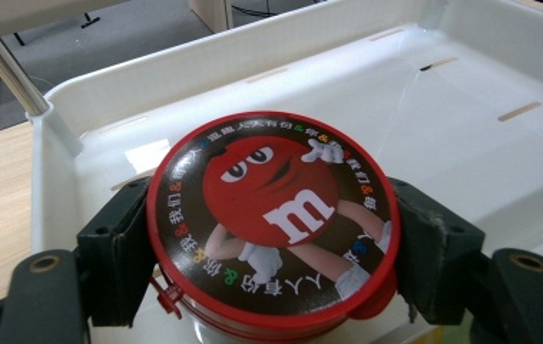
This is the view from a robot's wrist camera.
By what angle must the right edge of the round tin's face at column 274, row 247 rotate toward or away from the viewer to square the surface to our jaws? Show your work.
Normal (right, down, forward): (0.10, -0.58, -0.81)
Line between the fingertips: (0.99, 0.00, 0.10)
Result: turn it 1 degree toward the viewer
